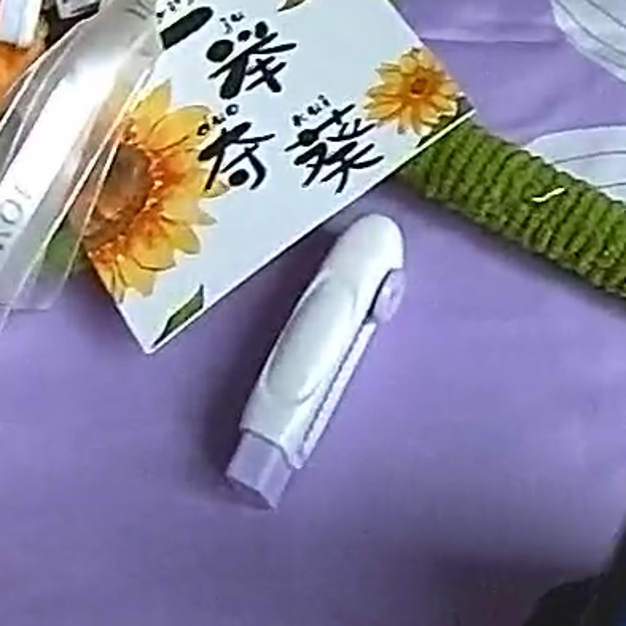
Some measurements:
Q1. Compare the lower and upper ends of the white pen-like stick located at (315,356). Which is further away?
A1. Upper

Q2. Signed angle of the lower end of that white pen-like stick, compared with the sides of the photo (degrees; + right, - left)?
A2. -27

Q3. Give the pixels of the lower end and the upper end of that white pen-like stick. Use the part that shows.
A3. (247,496) and (390,218)

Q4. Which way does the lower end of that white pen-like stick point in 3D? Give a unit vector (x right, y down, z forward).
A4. x=-0.48, y=0.83, z=-0.28

